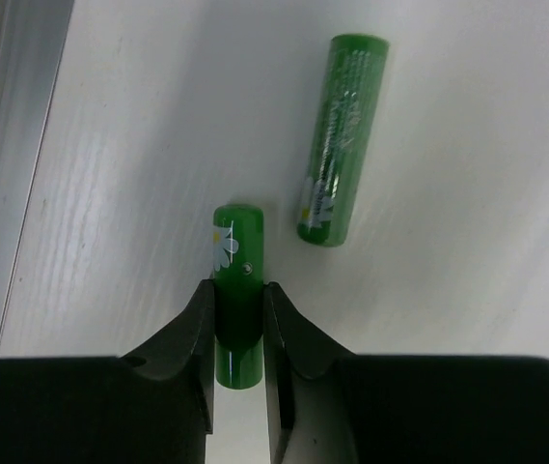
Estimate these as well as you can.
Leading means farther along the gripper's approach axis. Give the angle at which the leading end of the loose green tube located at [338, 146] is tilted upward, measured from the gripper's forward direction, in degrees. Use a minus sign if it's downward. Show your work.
Ends: upper [362, 34]; lower [316, 245]
Axis, lower to upper (right, down, forward): x=0.20, y=-0.97, z=-0.15
Fingers: x=-0.06, y=-0.75, z=0.66
Result: 52

